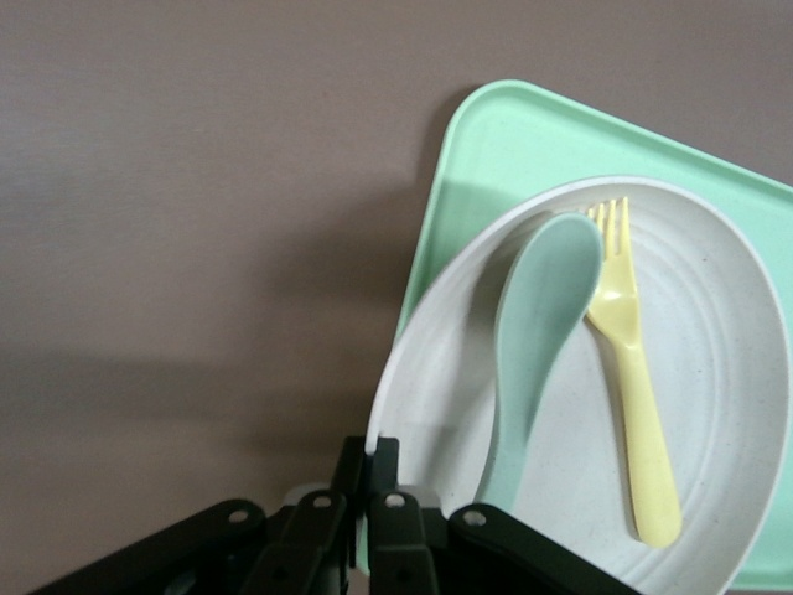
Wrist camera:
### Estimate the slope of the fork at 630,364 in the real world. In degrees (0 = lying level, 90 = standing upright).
1 degree

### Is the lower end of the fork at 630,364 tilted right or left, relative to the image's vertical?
right

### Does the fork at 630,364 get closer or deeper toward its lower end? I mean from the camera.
deeper

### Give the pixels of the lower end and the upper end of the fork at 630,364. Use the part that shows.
663,547 and 601,202

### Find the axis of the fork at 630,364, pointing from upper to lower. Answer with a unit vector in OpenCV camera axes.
(0.28, 0.94, 0.21)

